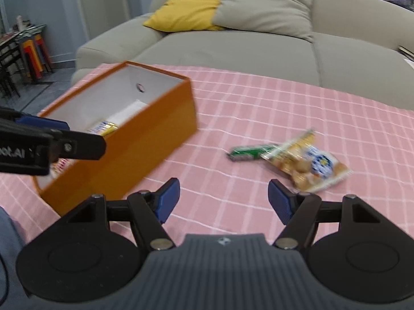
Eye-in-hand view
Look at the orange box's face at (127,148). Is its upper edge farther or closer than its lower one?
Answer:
closer
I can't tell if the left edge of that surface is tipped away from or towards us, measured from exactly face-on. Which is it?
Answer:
towards us
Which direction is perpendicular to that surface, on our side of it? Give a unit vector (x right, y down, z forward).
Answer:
[0.77, 0.41, -0.49]
